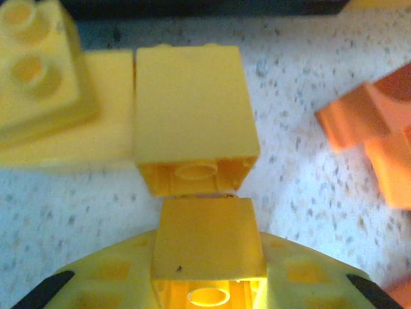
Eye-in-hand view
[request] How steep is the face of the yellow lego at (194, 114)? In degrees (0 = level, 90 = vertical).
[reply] 12°
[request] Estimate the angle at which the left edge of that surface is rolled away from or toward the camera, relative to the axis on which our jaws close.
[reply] 3° toward the camera
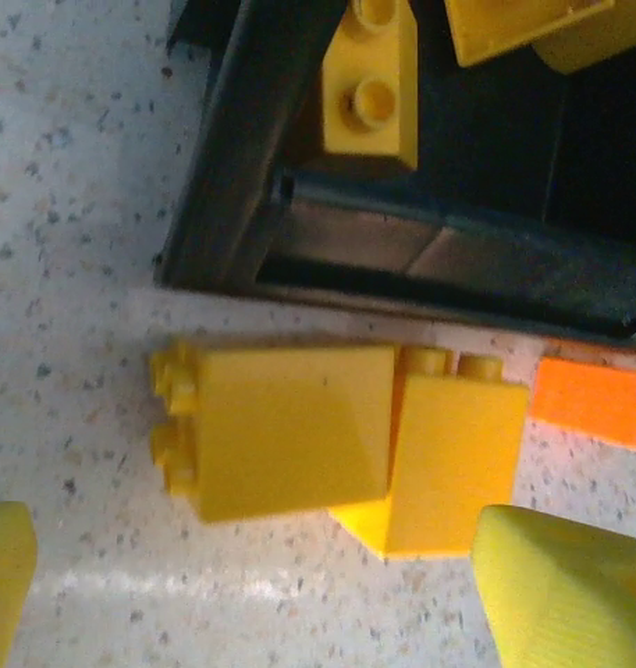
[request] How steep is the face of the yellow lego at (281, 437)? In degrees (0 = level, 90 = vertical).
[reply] 1°
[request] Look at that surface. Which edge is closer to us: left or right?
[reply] the left edge
